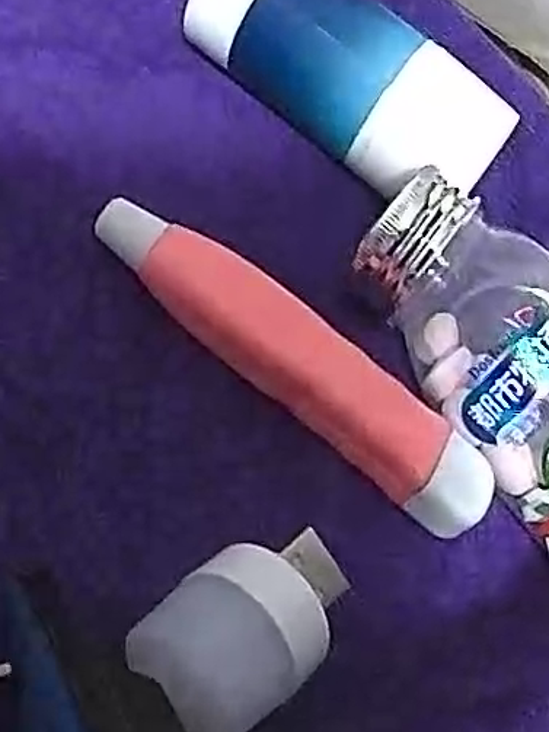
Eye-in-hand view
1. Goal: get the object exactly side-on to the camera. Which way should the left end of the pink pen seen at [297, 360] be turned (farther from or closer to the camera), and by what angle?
turn it farther from the camera by 4°
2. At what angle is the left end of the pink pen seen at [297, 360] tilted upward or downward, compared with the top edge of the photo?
up by 39°
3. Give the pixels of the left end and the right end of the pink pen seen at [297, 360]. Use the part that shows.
[103, 211] and [480, 519]
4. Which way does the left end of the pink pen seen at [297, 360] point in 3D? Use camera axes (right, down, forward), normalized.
(-0.79, -0.61, -0.05)
